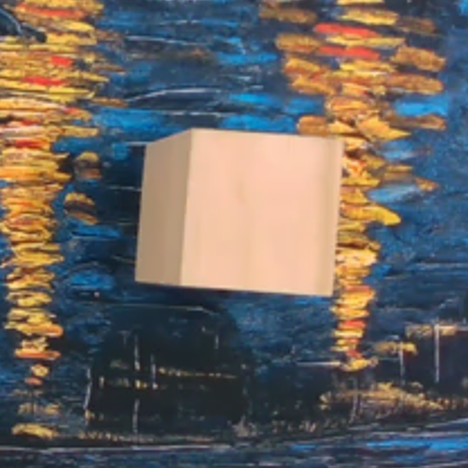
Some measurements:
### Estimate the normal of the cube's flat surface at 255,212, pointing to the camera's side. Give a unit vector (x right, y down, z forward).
x=0.36, y=-0.03, z=-0.93

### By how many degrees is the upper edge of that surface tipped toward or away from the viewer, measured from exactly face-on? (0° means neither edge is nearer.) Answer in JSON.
{"direction": "away", "degrees": 3}

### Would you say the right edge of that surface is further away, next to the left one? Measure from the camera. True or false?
true

